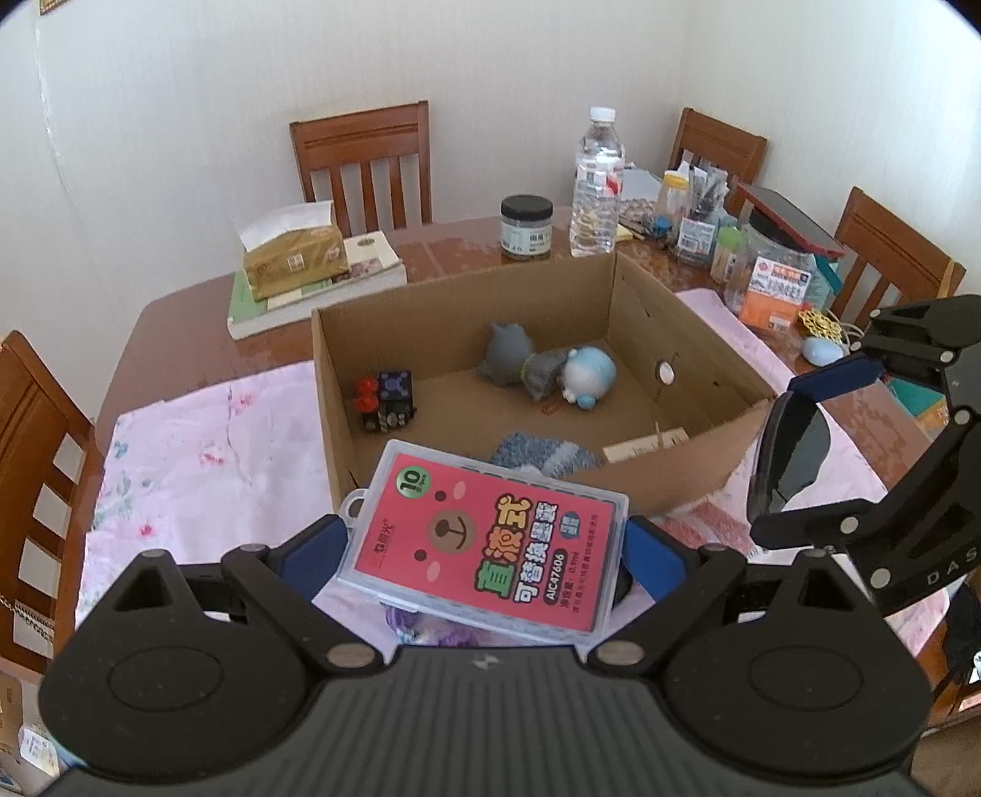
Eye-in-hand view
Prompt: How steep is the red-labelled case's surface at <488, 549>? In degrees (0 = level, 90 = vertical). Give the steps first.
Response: Normal (right, down, forward): [0.00, -0.56, -0.83]
Up: [0.00, -0.72, -0.70]
Result: 12°

